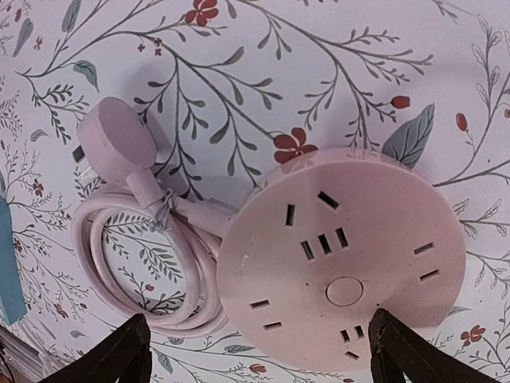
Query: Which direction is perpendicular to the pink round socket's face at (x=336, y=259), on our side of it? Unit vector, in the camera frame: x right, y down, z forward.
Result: (-0.18, 0.28, -0.94)
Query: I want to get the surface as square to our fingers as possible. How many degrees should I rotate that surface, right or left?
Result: turn it right by 11°
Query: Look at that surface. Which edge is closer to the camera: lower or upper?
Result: upper
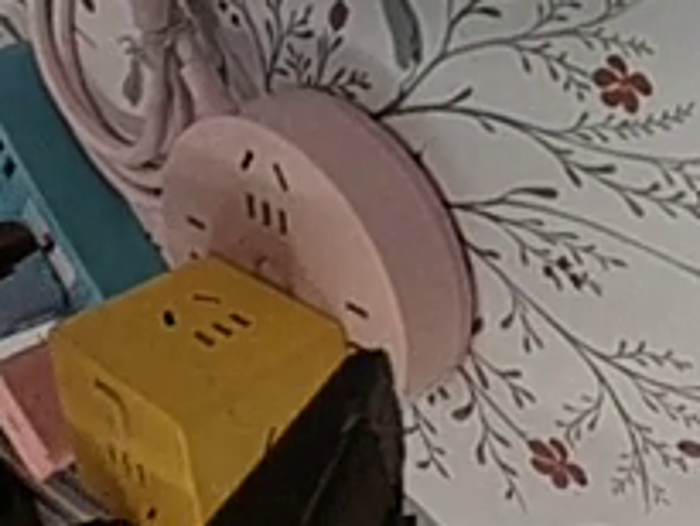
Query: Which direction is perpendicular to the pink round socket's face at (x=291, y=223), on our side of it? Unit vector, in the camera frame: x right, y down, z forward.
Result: (-0.70, 0.40, -0.59)
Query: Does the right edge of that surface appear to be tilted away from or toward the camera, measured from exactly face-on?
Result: toward
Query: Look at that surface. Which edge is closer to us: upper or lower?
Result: upper
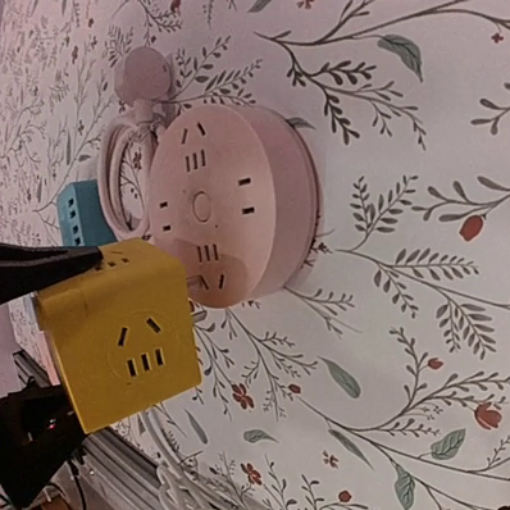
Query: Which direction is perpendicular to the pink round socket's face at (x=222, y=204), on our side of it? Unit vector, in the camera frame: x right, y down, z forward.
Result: (-0.71, 0.16, -0.69)
